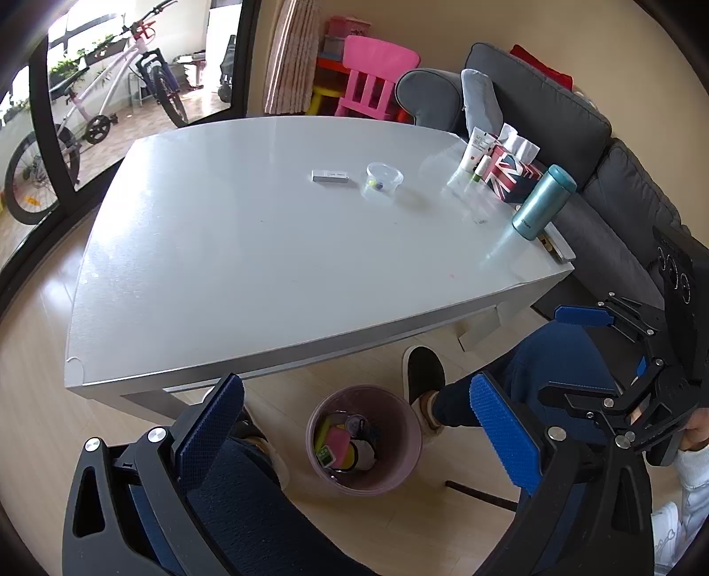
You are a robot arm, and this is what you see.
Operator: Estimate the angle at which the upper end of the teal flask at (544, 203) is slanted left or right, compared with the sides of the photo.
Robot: right by 37 deg
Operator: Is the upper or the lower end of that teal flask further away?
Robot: the lower end
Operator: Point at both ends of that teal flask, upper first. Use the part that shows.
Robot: (566, 172) and (520, 234)
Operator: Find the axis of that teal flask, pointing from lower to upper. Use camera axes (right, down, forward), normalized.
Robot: x=0.21, y=-0.58, z=-0.79
